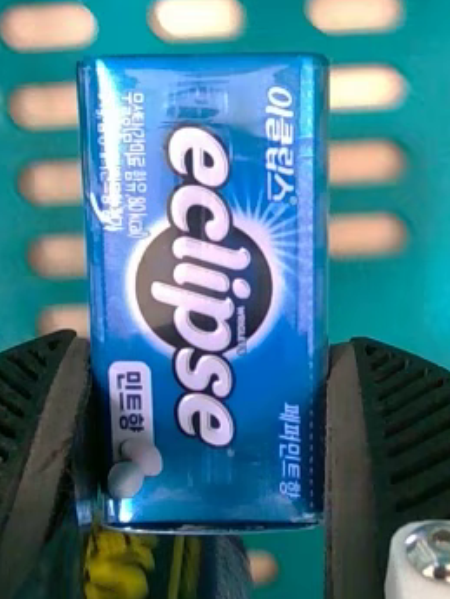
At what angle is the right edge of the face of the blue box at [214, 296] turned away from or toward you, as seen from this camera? Toward me by 4 degrees.
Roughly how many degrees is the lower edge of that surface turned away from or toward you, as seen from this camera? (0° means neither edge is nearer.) Away from me by 10 degrees.
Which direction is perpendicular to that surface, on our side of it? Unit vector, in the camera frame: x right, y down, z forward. x=-0.05, y=0.17, z=-0.98
